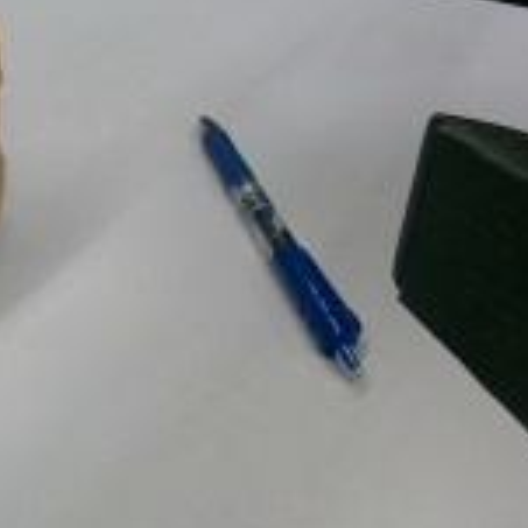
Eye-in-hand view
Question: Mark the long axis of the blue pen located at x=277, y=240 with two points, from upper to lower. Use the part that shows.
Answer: x=198, y=118 and x=362, y=373

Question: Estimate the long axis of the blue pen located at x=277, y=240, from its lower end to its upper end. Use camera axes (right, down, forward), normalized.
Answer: (-0.37, -0.66, 0.66)

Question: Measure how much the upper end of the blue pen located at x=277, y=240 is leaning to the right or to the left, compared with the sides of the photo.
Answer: 33° to the left.

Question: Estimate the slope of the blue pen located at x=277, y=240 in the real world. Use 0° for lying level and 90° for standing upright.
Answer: 0°.

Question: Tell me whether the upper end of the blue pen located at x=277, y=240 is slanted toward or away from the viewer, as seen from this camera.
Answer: Away from the viewer.

